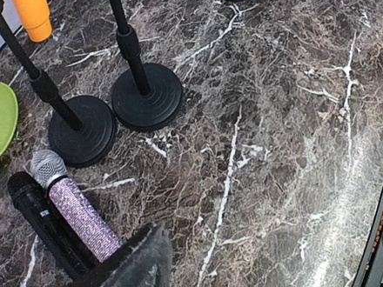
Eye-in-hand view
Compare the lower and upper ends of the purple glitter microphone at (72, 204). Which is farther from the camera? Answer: upper
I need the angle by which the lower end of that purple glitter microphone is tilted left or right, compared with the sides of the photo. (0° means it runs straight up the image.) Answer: 37° right
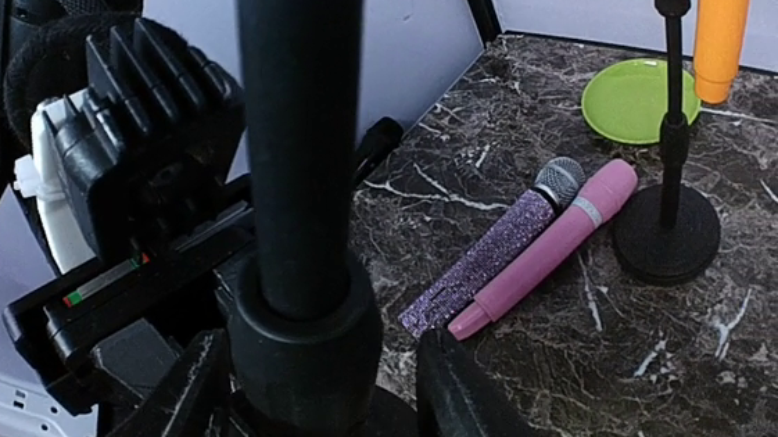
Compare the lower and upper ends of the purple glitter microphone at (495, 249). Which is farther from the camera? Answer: upper
